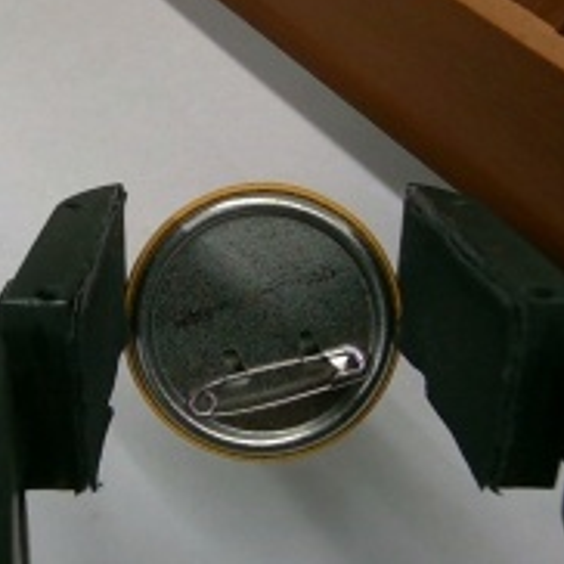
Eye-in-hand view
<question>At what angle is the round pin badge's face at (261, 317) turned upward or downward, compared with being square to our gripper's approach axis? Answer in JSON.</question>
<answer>{"direction": "up", "degrees": 23}</answer>
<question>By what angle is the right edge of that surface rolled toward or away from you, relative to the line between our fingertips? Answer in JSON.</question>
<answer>{"direction": "toward", "degrees": 2}</answer>
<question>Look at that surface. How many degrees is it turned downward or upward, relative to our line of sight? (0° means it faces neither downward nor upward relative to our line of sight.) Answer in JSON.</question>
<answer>{"direction": "down", "degrees": 5}</answer>
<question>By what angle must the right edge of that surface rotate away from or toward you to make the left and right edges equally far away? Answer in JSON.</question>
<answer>{"turn": "toward", "degrees": 3}</answer>
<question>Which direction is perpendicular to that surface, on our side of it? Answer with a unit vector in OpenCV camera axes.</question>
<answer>(0.08, 0.04, -1.00)</answer>
